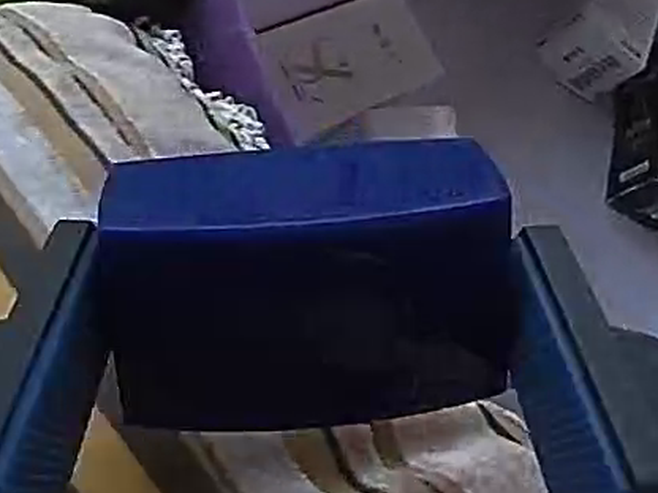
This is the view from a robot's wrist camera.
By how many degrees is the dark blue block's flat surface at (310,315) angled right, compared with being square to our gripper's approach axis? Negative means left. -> 1
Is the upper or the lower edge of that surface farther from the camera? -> lower
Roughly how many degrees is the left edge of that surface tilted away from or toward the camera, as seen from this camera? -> 3° toward
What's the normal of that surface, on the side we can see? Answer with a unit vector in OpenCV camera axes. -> x=0.06, y=0.48, z=-0.87
